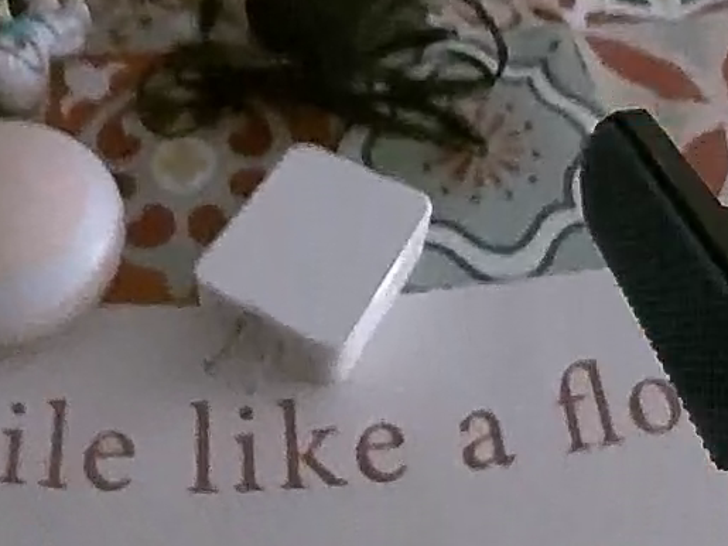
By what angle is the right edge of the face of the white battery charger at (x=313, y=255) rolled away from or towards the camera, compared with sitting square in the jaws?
2 deg towards the camera
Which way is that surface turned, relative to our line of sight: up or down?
up
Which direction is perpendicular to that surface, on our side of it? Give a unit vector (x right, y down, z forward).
x=0.07, y=-0.51, z=-0.86
